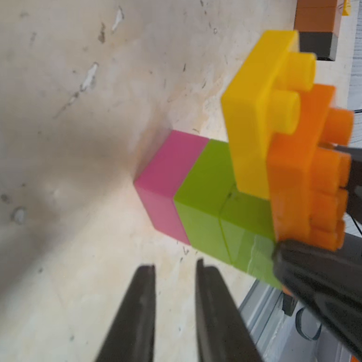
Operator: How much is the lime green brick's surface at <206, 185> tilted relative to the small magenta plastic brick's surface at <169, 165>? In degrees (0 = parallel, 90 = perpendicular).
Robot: 0 degrees
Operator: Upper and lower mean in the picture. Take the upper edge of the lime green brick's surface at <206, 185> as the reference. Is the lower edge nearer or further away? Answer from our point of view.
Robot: nearer
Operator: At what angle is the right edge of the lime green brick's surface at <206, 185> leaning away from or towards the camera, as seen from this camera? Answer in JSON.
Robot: {"direction": "towards", "degrees": 14}
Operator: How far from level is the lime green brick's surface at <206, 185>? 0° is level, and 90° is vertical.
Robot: 89 degrees
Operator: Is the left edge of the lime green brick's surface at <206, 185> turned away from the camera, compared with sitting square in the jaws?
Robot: yes
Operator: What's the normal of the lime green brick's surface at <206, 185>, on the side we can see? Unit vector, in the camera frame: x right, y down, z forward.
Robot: [-0.26, -0.57, -0.78]
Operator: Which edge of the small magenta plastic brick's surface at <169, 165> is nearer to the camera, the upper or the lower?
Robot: the lower edge
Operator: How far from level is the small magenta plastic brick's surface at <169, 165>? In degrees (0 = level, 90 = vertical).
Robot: 89 degrees
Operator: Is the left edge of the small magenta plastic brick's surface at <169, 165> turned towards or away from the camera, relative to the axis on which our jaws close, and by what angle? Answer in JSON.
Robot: {"direction": "away", "degrees": 16}
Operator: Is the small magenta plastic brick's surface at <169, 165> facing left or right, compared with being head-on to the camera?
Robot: left
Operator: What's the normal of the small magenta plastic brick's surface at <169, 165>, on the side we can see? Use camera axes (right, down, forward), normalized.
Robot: [-0.25, -0.57, -0.78]
